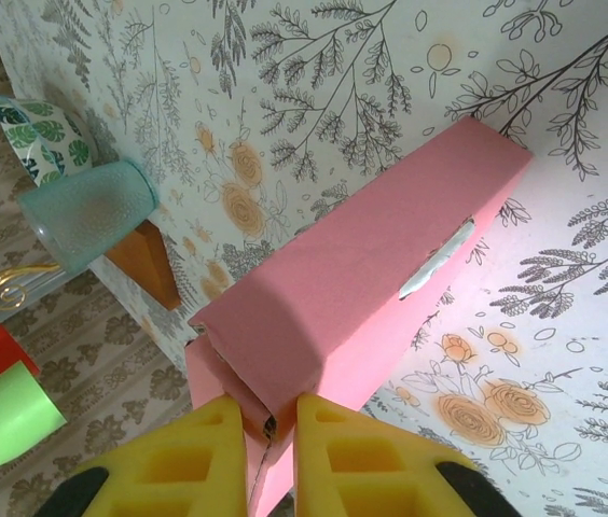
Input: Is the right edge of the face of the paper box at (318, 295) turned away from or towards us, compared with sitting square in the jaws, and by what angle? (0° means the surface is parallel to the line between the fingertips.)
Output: 6 degrees away
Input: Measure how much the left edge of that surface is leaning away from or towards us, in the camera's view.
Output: 13 degrees towards
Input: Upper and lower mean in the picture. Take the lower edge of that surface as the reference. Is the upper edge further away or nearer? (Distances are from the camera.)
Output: further away
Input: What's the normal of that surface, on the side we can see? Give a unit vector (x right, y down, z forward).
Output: x=0.17, y=-0.55, z=-0.82
